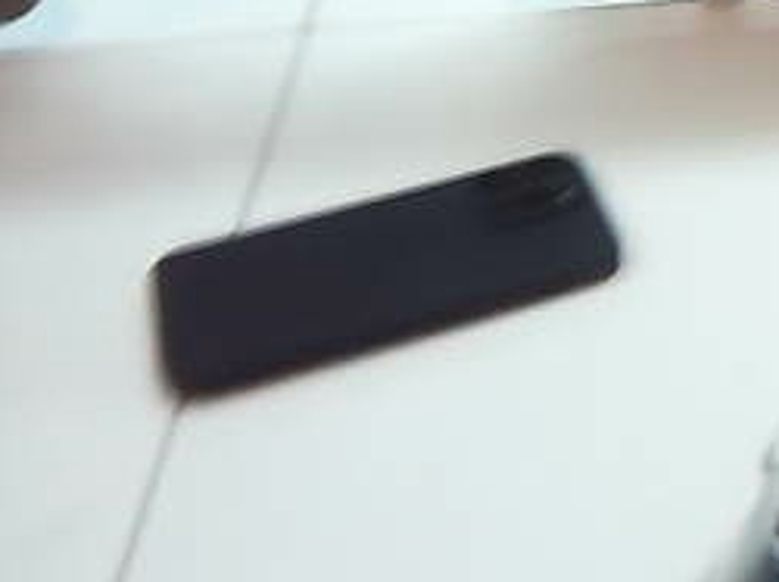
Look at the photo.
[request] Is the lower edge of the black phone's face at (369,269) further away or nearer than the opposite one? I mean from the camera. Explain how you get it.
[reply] Normal (right, down, forward): x=-0.20, y=-0.74, z=-0.65
Result: nearer
